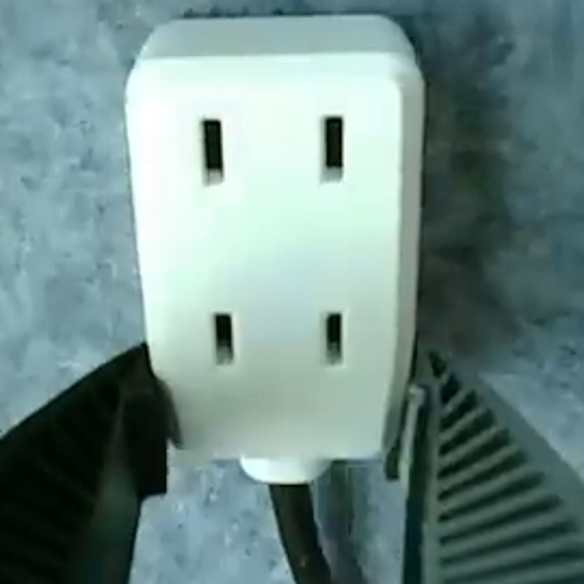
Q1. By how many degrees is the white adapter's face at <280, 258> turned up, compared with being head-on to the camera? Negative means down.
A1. -28

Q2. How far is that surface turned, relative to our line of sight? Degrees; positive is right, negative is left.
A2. -4

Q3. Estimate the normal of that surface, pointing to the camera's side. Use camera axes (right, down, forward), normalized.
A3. [-0.05, 0.49, -0.87]

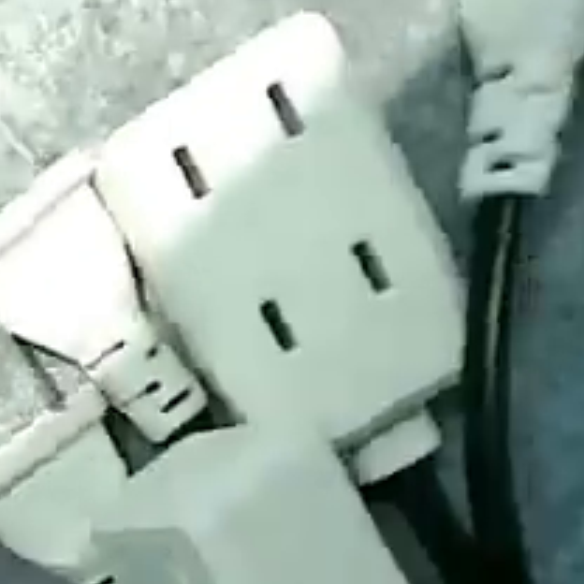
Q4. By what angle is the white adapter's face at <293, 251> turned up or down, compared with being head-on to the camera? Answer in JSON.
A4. {"direction": "up", "degrees": 7}

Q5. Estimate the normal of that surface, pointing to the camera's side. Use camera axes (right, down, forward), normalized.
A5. [0.37, -0.09, -0.92]

